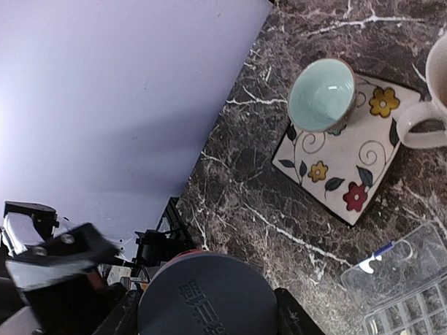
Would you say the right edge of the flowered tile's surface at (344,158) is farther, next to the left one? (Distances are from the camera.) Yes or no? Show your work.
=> Normal (right, down, forward): x=-0.79, y=-0.29, z=-0.54
Result: no
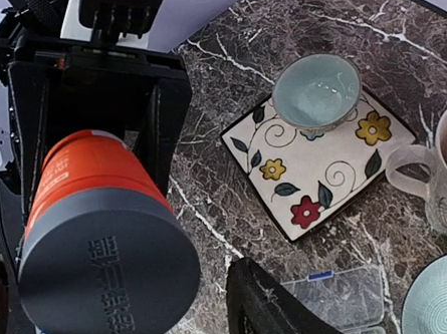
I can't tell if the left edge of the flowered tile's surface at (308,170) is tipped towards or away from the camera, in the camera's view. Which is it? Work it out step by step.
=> Normal (right, down, forward): x=-0.34, y=-0.50, z=-0.80
Result: away
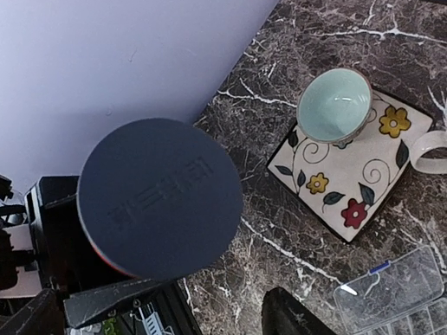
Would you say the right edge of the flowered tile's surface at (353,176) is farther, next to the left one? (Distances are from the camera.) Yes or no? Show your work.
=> Normal (right, down, forward): x=-0.65, y=-0.40, z=-0.65
Result: no
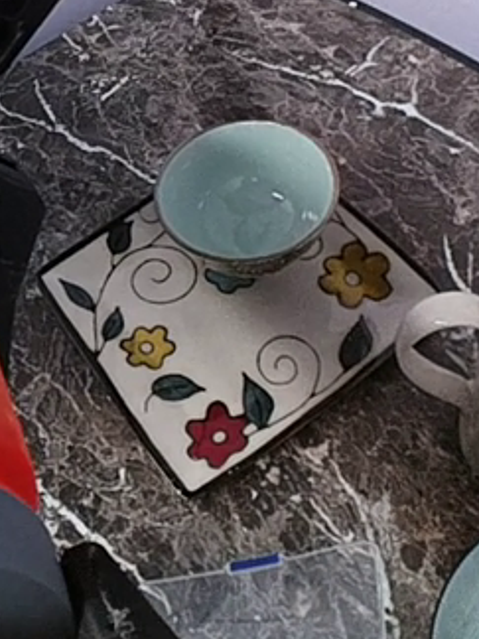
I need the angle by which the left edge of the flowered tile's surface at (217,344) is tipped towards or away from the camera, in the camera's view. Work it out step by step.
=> Normal (right, down, forward): x=-0.06, y=-0.57, z=-0.82
Result: 5° away
